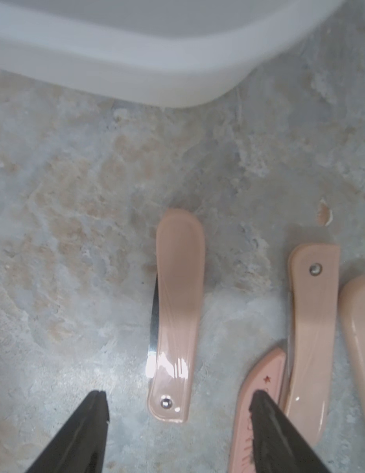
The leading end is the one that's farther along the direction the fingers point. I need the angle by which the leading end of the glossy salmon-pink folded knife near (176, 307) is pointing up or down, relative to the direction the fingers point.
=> 72 degrees up.
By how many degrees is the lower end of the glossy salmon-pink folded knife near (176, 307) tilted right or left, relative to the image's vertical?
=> 5 degrees left.
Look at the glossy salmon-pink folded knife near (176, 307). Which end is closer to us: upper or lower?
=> Upper.
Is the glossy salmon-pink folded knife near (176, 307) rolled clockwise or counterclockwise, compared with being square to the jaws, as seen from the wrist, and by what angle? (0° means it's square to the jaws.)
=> 6 degrees clockwise.
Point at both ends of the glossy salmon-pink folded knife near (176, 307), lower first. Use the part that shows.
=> (165, 421) and (185, 209)
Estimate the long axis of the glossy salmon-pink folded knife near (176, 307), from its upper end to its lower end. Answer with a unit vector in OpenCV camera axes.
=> [-0.10, 0.99, 0.11]
